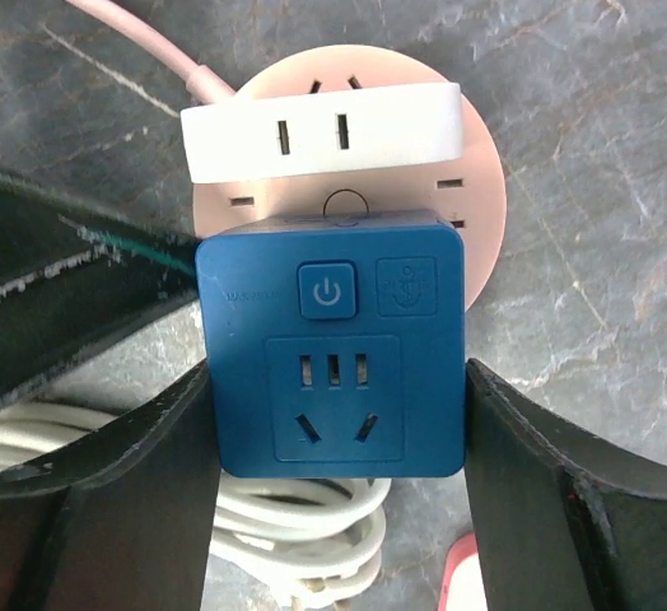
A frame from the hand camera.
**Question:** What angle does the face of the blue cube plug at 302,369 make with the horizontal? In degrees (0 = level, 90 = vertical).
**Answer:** 1 degree

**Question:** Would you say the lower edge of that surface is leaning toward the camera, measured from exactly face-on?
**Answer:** no

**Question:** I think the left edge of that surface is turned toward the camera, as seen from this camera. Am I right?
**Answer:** no

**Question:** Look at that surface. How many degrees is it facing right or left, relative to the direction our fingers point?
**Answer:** left by 6 degrees

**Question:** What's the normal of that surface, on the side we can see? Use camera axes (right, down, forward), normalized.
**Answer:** [-0.10, 0.20, -0.97]

